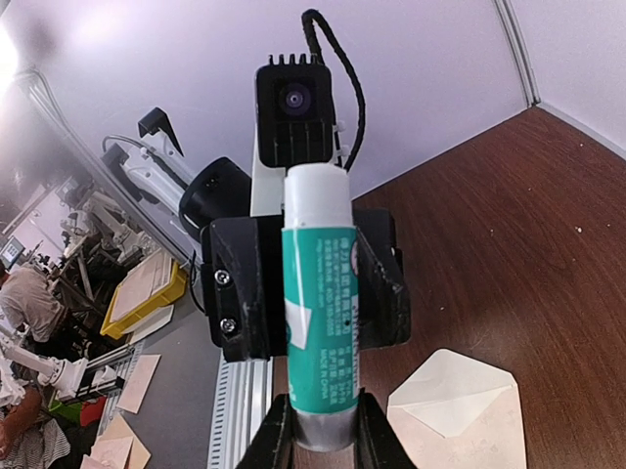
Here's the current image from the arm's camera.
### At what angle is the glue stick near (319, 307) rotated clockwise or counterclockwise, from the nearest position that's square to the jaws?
Counterclockwise by 1 degree.

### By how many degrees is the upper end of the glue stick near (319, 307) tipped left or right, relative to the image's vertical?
Left by 2 degrees.

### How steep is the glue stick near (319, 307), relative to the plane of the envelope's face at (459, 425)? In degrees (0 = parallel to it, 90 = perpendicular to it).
40 degrees.

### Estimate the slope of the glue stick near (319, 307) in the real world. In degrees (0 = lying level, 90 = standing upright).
41 degrees.

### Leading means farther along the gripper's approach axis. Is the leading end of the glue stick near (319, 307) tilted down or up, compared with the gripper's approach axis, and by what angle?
Up by 63 degrees.

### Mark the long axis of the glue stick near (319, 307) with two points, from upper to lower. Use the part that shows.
(315, 163) and (323, 451)

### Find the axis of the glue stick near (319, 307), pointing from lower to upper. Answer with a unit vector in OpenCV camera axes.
x=-0.03, y=-1.00, z=0.06

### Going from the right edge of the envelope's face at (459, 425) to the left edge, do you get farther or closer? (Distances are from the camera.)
Farther.

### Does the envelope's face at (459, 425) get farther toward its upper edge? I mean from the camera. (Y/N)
Y

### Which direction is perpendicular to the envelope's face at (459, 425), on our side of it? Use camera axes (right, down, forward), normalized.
x=-0.52, y=-0.66, z=-0.54

